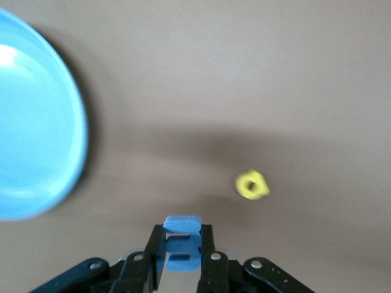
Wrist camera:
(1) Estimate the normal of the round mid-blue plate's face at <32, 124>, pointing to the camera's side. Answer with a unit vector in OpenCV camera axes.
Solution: [-0.13, 0.19, -0.97]
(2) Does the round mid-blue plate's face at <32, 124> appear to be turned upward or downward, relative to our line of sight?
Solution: Down.
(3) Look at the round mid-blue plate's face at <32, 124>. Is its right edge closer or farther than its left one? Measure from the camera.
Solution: Closer.
